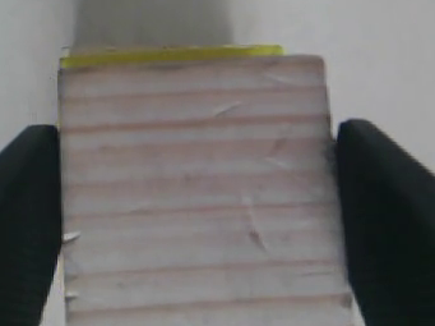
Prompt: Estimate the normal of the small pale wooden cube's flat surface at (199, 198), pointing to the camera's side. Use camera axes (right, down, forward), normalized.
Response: x=0.16, y=0.07, z=-0.98

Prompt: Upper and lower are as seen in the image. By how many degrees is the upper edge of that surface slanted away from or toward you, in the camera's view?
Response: 7 degrees toward me

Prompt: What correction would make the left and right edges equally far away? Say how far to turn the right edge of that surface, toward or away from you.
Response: turn it 8 degrees toward me

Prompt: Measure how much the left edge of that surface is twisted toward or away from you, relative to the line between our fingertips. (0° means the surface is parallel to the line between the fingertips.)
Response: 5 degrees toward me

